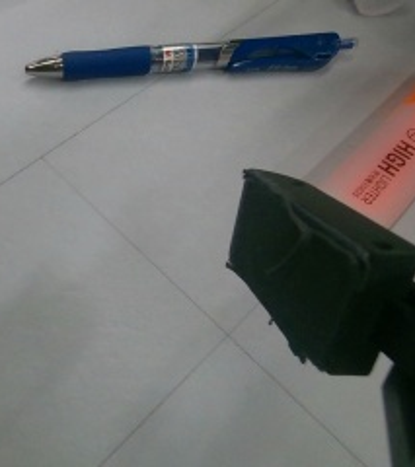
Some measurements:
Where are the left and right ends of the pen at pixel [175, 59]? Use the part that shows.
[26, 67] and [354, 49]

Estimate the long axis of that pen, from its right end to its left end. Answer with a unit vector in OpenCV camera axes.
[-0.92, 0.08, -0.39]

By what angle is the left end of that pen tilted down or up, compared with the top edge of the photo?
3° down

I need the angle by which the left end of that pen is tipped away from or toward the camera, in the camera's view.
22° toward

